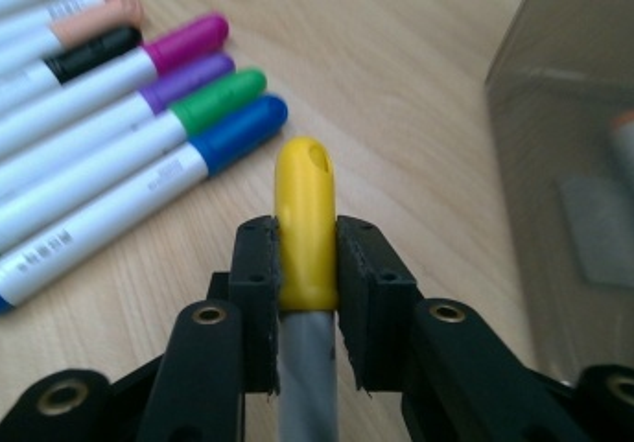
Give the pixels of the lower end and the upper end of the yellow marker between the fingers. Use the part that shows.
column 309, row 310 and column 306, row 136

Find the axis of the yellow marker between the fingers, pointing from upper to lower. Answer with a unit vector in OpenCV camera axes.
x=0.03, y=0.90, z=-0.43

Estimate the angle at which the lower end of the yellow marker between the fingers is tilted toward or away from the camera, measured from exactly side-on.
toward by 26°

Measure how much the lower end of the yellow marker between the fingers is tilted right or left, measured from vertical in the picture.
right by 1°

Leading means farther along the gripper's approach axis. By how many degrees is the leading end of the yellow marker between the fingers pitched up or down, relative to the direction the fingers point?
up by 47°

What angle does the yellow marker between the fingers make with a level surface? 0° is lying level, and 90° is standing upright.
5°

